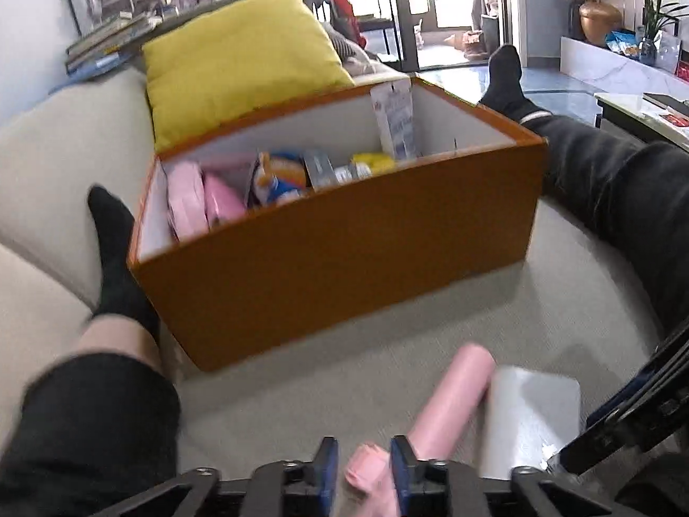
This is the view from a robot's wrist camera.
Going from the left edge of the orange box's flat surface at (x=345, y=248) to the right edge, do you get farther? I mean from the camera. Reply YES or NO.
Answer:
YES
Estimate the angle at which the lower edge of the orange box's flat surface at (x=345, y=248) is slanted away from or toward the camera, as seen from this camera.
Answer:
39° away
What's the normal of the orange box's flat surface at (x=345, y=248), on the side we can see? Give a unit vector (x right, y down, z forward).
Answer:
(0.31, 0.62, -0.72)
